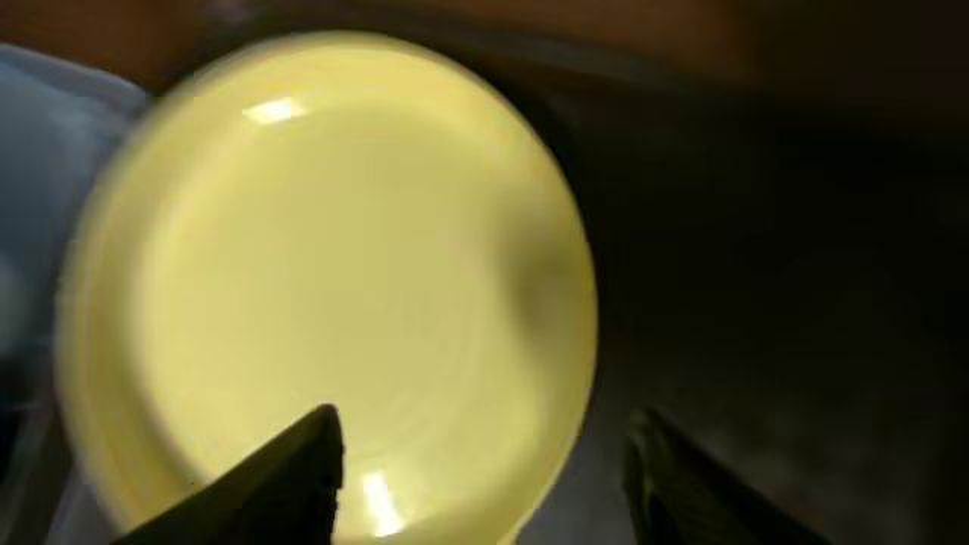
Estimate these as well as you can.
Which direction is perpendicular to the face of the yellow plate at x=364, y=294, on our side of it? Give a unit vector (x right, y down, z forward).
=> (-0.17, -0.07, -0.98)
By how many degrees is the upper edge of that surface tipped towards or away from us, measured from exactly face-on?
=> Away by 2°
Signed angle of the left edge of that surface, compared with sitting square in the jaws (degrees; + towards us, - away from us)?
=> -10
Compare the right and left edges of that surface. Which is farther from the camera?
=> Left
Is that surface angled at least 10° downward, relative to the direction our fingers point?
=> No
